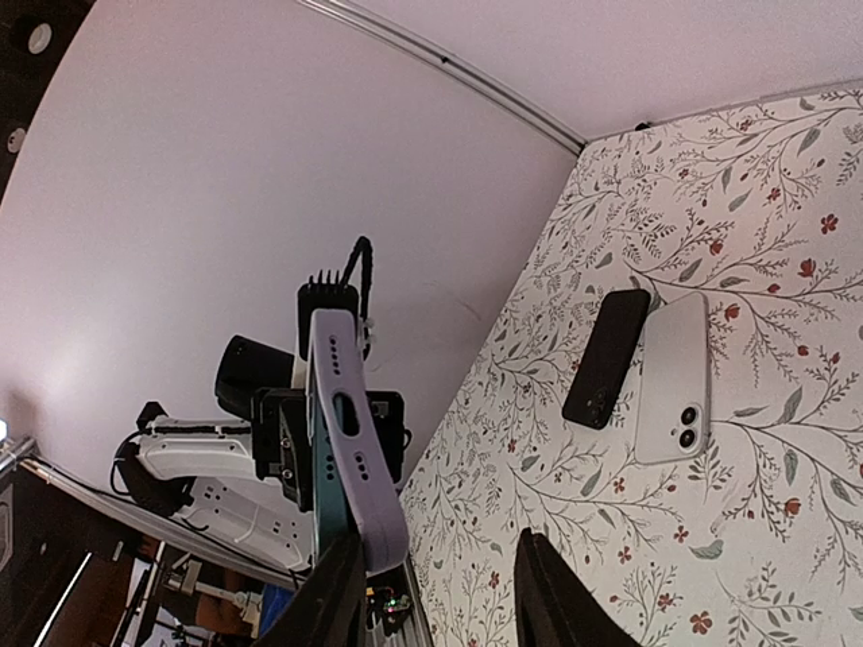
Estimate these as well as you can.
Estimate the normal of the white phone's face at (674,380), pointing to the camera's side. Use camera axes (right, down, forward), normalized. (-0.86, -0.43, -0.27)
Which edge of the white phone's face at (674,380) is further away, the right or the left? The left edge
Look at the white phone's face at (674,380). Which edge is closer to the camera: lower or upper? The lower edge
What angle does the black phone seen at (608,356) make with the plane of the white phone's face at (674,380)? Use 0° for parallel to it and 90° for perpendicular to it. 0°
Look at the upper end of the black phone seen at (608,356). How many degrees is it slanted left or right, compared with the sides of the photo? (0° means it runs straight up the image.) 18° right
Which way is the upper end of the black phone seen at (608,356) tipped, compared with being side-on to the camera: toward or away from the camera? Away from the camera
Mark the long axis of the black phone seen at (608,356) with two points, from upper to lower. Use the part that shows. (629,285) and (583,426)
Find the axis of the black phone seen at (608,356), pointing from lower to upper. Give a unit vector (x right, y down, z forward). (0.39, -0.90, 0.17)
